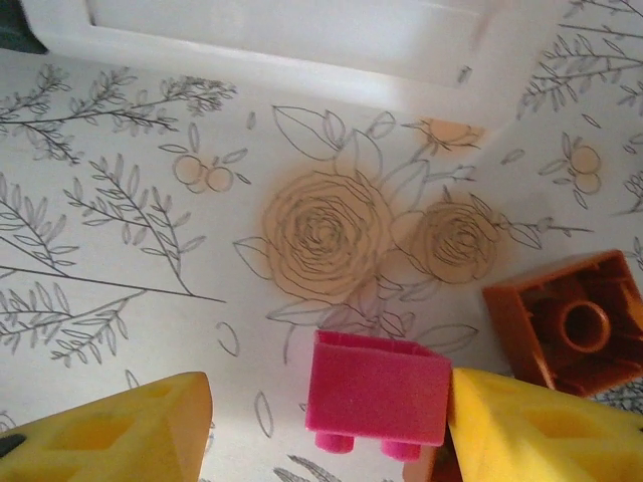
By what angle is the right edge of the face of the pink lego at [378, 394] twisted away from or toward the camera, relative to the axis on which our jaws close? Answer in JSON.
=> {"direction": "away", "degrees": 1}
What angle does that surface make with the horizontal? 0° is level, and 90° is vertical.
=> 1 deg
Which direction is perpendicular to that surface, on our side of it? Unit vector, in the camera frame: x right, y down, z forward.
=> (0.02, -0.13, -0.99)
